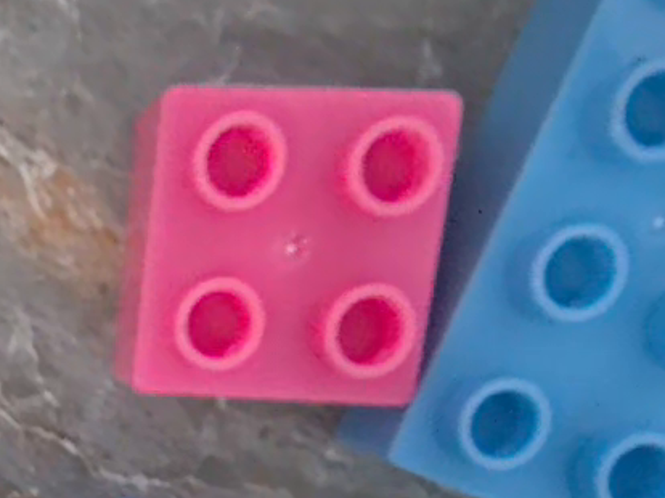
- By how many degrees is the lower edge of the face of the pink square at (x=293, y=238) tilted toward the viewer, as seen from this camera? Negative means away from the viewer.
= 0
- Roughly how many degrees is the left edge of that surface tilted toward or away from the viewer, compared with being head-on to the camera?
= Toward by 16 degrees
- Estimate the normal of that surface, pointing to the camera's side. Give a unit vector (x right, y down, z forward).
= x=0.31, y=0.00, z=-0.95
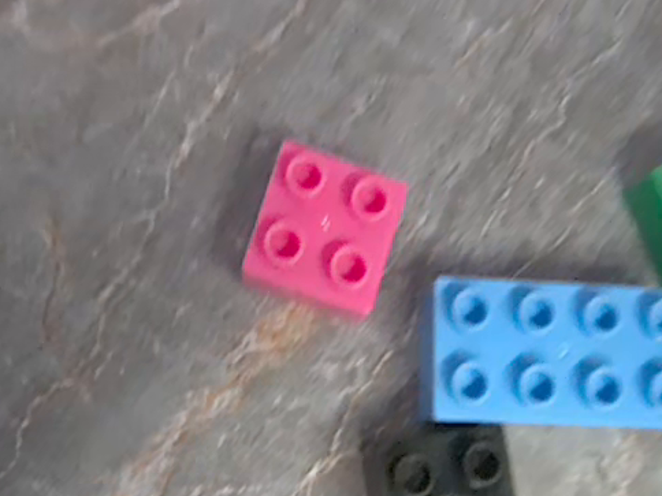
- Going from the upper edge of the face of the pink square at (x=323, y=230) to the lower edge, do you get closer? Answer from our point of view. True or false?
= True
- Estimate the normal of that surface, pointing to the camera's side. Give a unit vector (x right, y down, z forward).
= x=0.11, y=-0.24, z=-0.97
